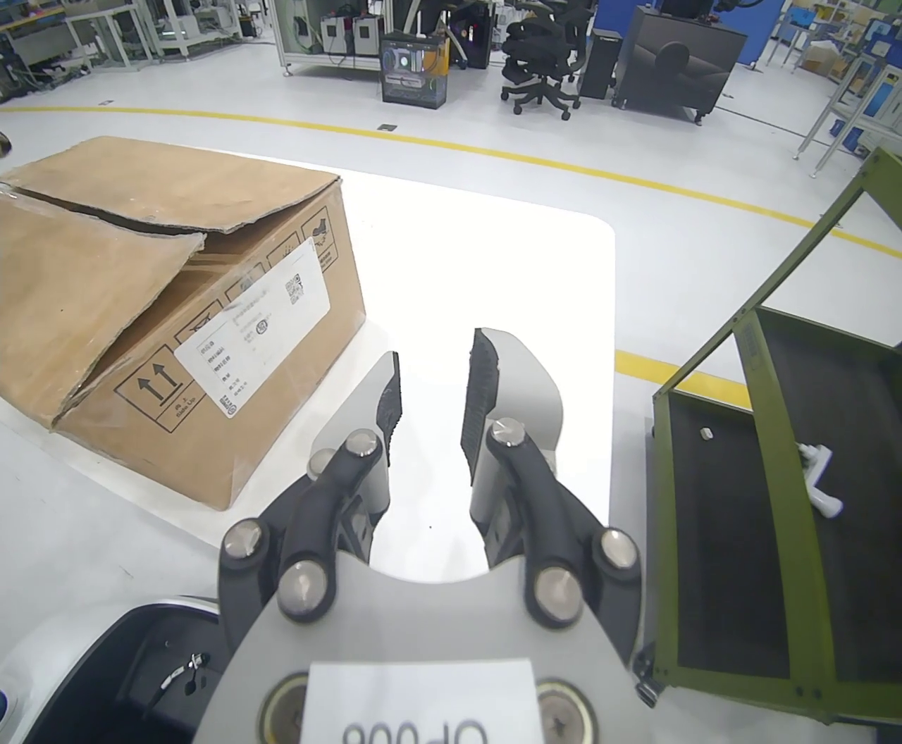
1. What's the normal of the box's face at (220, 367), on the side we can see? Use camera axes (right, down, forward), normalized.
(0.92, 0.33, -0.20)
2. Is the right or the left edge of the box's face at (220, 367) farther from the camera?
right
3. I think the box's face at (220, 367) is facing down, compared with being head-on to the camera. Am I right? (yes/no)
yes
